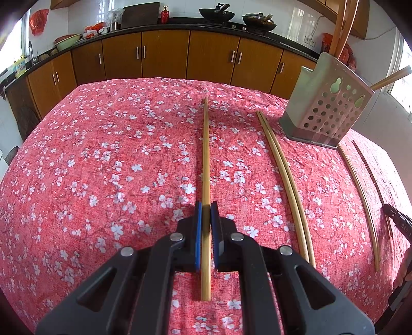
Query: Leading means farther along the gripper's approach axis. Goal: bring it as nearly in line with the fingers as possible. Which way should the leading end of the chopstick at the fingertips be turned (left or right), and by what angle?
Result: Turn it 1° left.
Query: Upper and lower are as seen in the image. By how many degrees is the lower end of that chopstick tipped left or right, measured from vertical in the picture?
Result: 0°.
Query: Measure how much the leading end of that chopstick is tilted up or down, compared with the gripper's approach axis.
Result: 36° up.
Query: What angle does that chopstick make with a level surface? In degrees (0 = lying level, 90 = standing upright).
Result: 0°.
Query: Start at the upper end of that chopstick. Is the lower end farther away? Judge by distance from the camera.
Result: Nope.
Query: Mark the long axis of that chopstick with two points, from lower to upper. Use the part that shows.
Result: column 205, row 300 and column 206, row 96
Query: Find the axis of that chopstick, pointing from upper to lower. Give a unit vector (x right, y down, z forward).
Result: (0.00, 0.78, -0.63)
